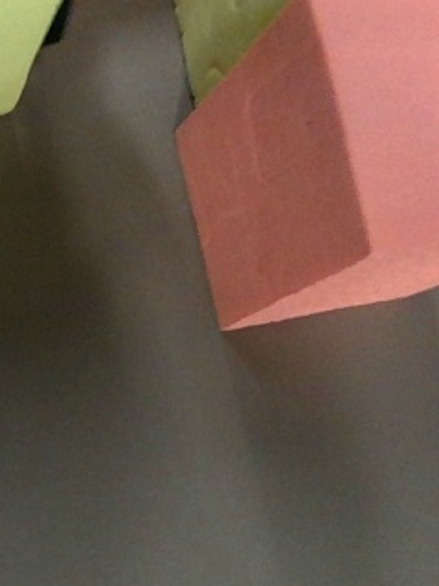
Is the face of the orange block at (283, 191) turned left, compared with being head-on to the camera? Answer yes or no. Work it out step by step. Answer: Normal (right, down, forward): (-0.84, 0.09, -0.53)
Result: yes
